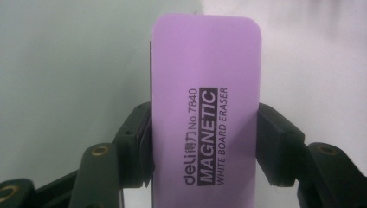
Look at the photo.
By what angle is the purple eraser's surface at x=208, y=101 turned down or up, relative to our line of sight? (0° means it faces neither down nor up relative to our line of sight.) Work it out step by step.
Normal (right, down, forward): [0.08, -0.07, -0.99]
Result: Up by 5°.

